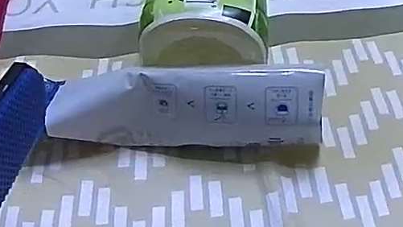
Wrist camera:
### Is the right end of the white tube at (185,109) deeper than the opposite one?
no

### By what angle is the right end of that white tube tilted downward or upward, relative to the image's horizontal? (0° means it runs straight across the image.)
0 degrees

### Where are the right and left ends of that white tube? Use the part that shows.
(325,104) and (45,105)

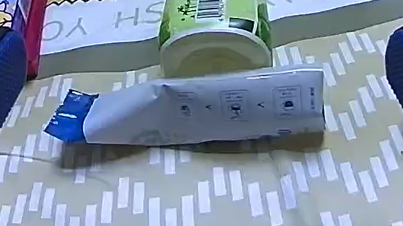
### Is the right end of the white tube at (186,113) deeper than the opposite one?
no

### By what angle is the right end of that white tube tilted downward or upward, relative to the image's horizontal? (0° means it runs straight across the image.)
5 degrees upward

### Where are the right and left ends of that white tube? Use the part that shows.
(326,93) and (44,118)

